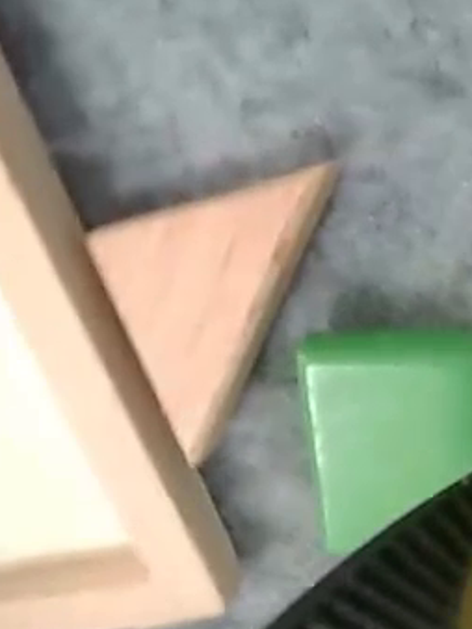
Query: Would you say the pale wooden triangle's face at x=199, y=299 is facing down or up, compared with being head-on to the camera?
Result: down
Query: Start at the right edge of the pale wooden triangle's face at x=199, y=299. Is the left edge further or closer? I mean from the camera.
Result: further
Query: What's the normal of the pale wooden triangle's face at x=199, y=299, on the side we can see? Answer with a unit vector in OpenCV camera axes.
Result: [-0.41, 0.34, -0.85]
